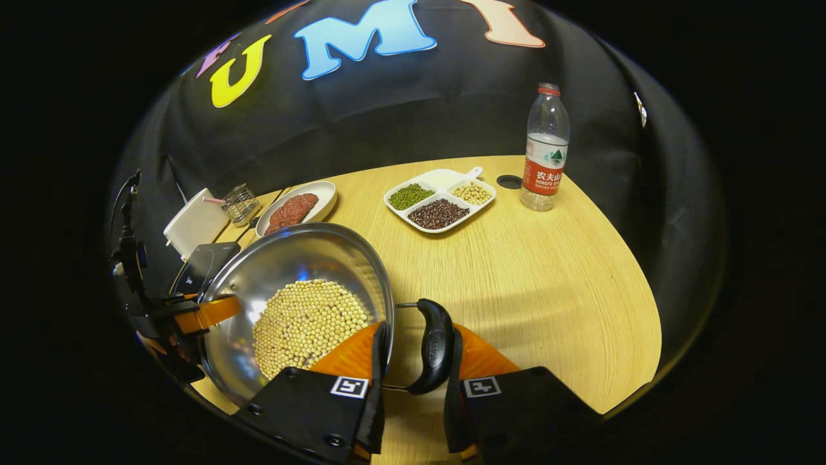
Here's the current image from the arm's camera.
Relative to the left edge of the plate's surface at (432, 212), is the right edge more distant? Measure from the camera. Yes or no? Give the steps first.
Normal (right, down, forward): [-0.21, -0.70, -0.69]
Result: no
